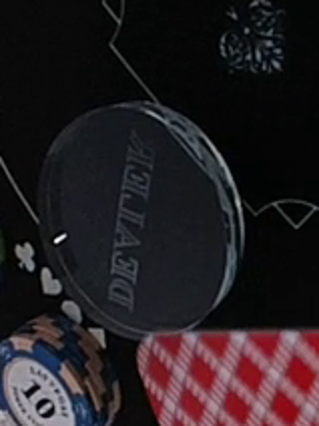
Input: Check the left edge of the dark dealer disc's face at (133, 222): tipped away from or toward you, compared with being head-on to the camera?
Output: Away
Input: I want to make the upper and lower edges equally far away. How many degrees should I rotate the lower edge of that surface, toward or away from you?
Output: Turn it 19° toward me
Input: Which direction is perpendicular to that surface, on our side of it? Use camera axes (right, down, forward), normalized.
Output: (-0.52, 0.26, -0.82)
